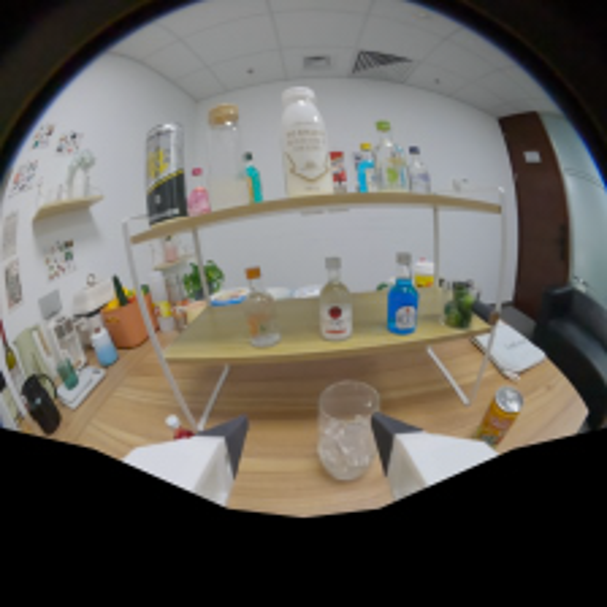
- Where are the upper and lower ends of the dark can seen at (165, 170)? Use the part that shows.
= (166, 124) and (168, 219)
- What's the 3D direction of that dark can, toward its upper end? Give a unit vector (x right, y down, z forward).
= x=-0.10, y=-0.94, z=-0.34
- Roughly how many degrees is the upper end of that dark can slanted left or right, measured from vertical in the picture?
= Left by 1°
